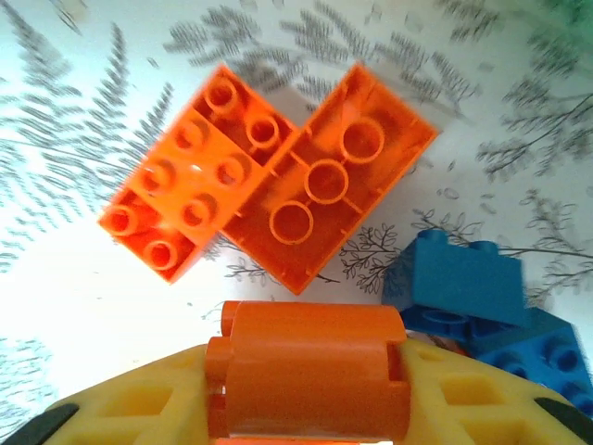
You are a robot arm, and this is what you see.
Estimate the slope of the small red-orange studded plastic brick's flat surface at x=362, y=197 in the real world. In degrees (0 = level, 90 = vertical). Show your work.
Normal (right, down, forward): (-0.01, 0.05, -1.00)
Up: (-0.04, 0.07, -1.00)
Result: 2°

